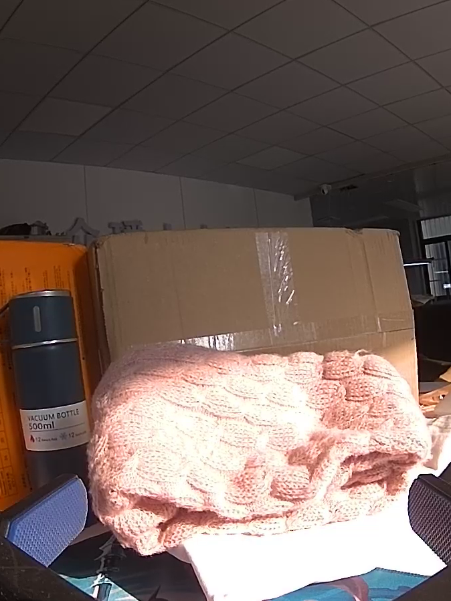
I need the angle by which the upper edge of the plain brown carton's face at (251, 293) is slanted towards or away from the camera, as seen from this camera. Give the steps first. Normal (right, down, forward): x=0.39, y=-0.16, z=-0.91
Result: away by 11°
